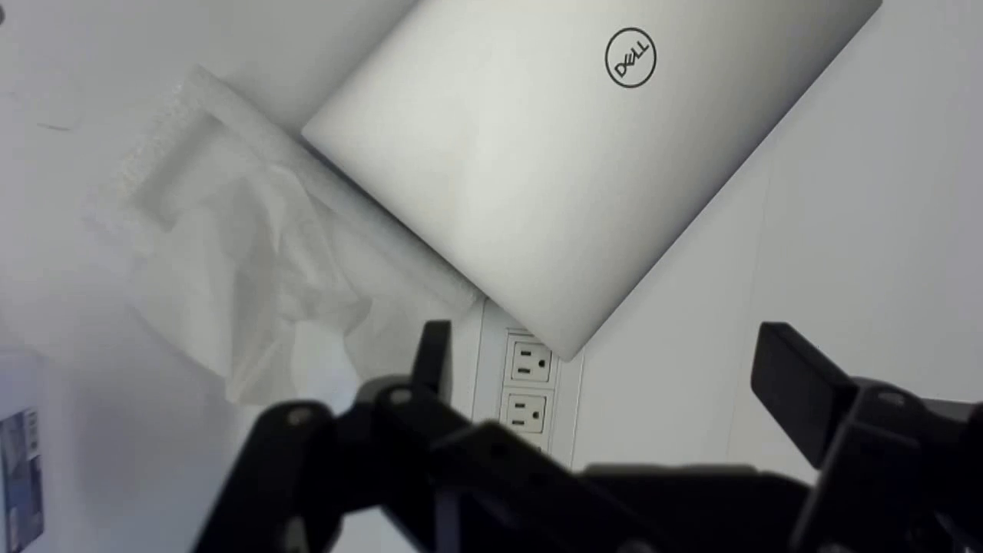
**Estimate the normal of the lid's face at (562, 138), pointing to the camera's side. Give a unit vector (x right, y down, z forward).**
[0.16, 0.10, -0.98]

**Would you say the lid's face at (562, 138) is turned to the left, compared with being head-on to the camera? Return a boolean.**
false

